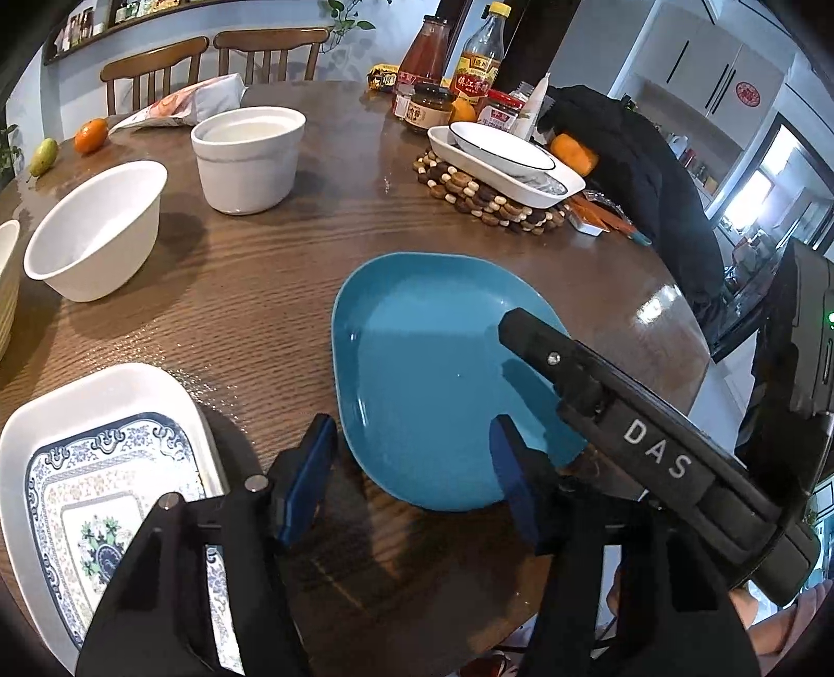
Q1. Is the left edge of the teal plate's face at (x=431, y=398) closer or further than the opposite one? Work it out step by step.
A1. Normal (right, down, forward): x=0.25, y=-0.54, z=-0.80
Result: closer

